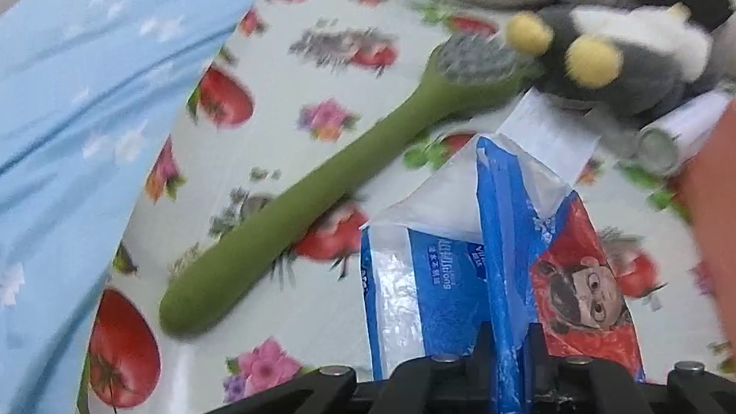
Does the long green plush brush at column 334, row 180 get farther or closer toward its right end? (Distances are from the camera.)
Farther
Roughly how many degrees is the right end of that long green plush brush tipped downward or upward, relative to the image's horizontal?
40 degrees upward
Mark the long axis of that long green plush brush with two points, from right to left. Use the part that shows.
column 518, row 40 and column 166, row 333
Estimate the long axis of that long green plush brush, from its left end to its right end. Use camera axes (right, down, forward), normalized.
x=0.61, y=-0.56, z=0.57
